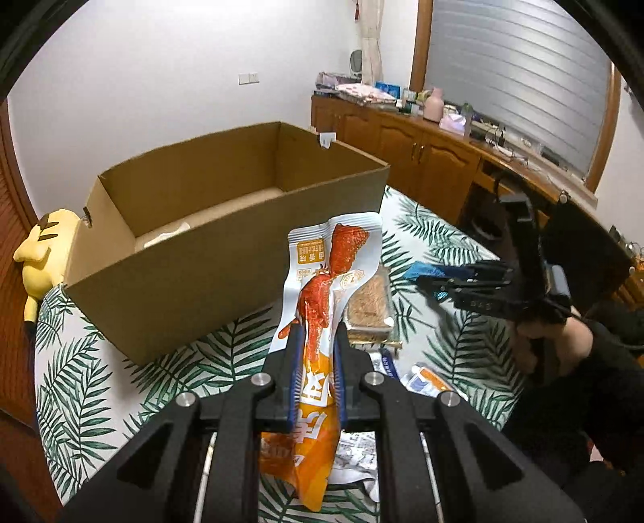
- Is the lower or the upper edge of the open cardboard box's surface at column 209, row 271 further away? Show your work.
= Normal (right, down, forward): (0.61, 0.61, -0.51)
Result: lower
